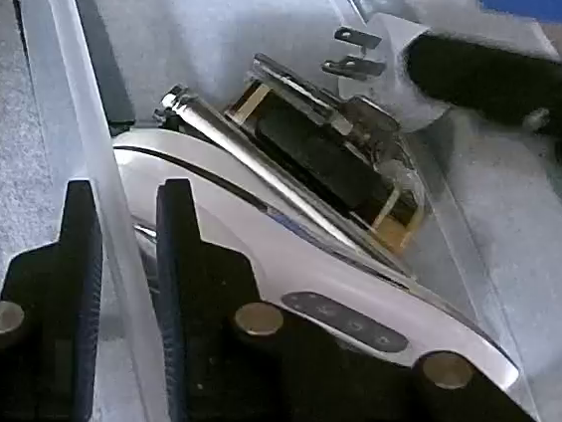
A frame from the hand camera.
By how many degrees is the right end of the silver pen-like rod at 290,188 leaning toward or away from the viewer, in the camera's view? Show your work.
Ends: right 409,284; left 169,90
Axis, left to right (right, down, forward): [0.77, 0.63, 0.05]
Result: Away by 2 deg
